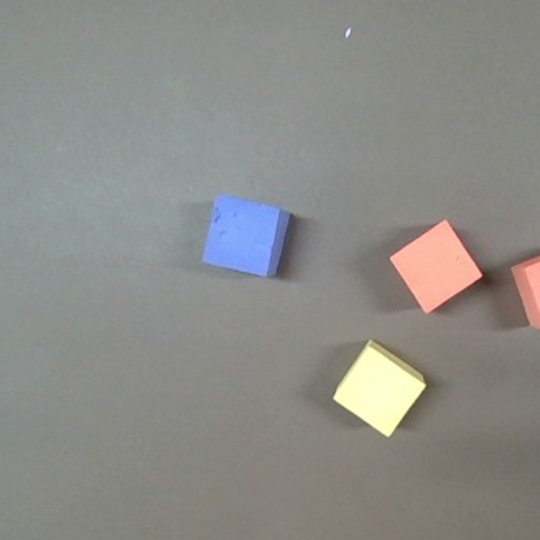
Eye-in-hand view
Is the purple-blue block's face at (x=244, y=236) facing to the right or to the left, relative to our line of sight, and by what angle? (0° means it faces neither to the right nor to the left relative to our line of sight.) 11° left.
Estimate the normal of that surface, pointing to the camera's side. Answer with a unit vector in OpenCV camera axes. (-0.16, 0.01, -0.99)
